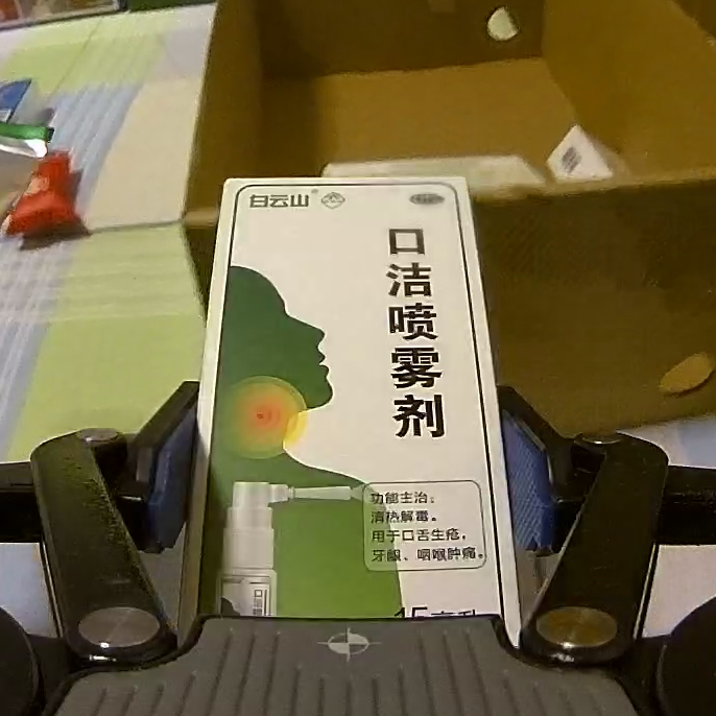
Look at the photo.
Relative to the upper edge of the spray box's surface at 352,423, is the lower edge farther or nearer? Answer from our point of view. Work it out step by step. Normal (right, down, forward): x=0.00, y=-0.53, z=-0.85
Result: Nearer
